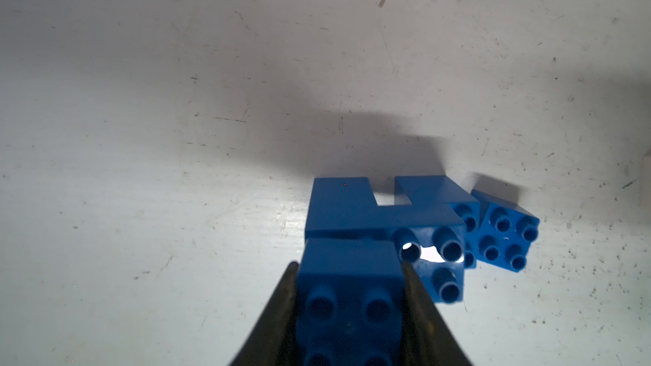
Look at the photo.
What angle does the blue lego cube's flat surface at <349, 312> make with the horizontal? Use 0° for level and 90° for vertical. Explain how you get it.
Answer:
Normal (right, down, forward): x=-0.04, y=-0.01, z=-1.00
Up: x=-0.03, y=0.33, z=-0.94
Result: 20 deg
